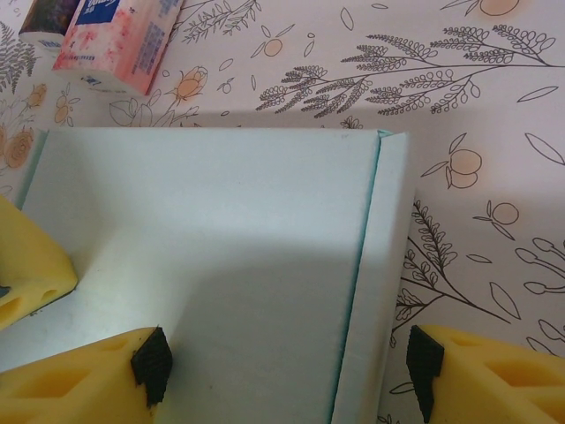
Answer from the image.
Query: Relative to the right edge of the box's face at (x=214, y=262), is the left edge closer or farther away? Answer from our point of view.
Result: farther away
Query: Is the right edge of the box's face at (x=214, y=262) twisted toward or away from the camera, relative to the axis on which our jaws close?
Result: toward the camera
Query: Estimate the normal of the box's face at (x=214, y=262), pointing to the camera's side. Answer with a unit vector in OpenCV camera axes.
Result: (-0.40, -0.22, -0.89)
